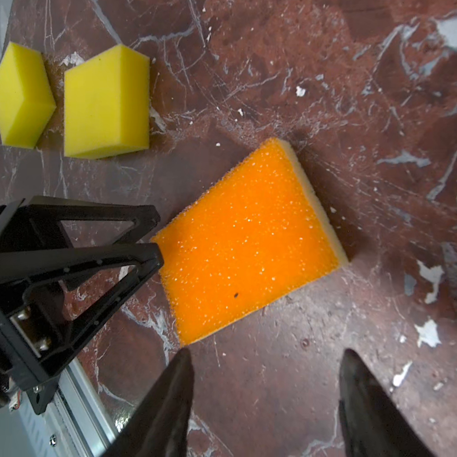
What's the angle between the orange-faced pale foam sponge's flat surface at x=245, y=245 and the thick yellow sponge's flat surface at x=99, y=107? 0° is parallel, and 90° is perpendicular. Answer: 3°
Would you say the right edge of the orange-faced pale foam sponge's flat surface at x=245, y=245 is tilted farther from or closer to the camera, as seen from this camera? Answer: Closer to the camera
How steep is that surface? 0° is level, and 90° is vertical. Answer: 1°
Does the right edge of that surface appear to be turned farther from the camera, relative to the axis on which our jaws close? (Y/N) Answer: N
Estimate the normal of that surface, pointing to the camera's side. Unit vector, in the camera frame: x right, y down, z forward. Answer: (-0.64, 0.04, -0.77)
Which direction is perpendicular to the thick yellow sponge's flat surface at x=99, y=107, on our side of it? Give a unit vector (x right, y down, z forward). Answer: (-0.63, 0.08, -0.78)
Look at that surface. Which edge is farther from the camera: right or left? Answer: The left edge
